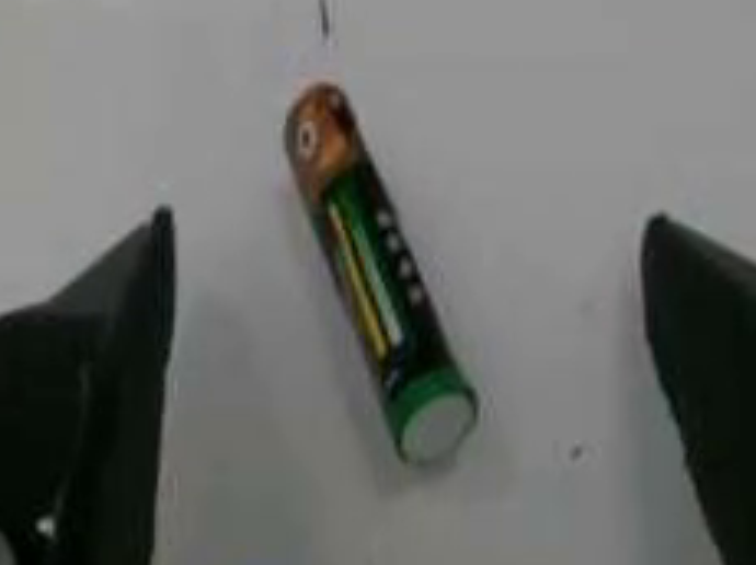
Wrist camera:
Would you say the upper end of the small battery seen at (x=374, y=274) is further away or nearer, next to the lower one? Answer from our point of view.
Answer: Further away.
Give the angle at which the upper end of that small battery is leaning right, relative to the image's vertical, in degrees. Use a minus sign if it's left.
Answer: -21
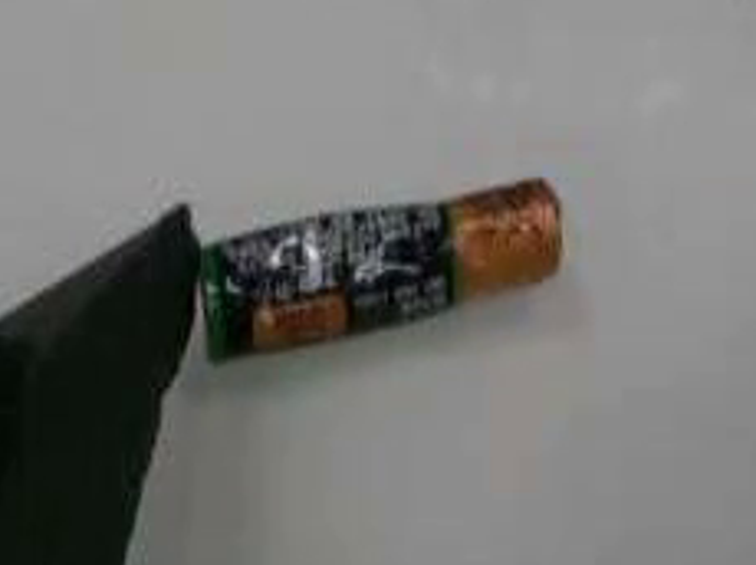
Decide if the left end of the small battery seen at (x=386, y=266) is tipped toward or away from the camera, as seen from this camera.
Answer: Toward.
